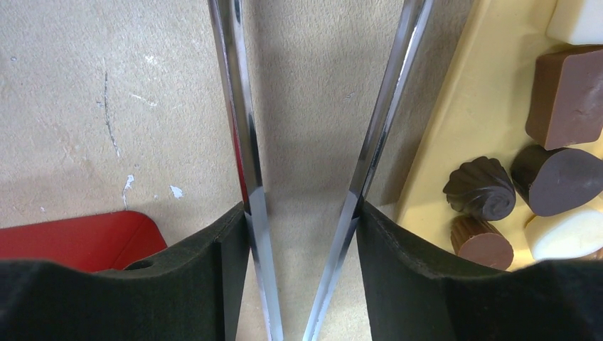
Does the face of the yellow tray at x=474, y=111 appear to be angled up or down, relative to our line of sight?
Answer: down
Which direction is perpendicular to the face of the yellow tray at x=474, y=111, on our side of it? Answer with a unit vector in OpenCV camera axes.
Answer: (0.01, 0.47, -0.88)
